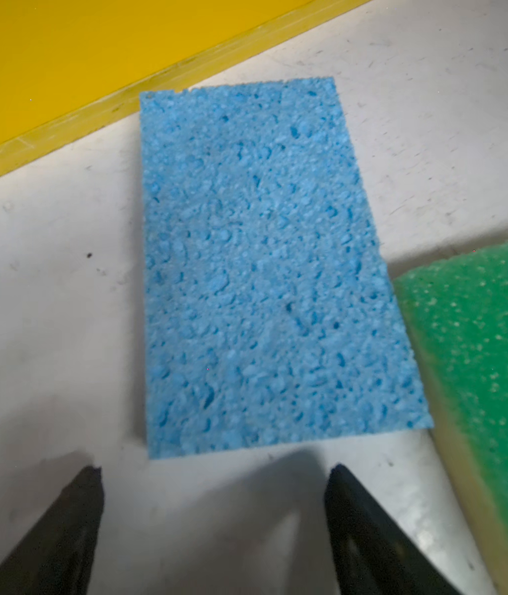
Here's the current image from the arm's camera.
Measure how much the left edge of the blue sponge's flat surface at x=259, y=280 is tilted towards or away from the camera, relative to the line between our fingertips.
away by 2°

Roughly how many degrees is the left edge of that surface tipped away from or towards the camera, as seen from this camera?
towards by 7°

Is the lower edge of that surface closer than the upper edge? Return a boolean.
true

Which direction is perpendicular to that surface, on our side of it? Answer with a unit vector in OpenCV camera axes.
[0.10, -0.32, -0.94]

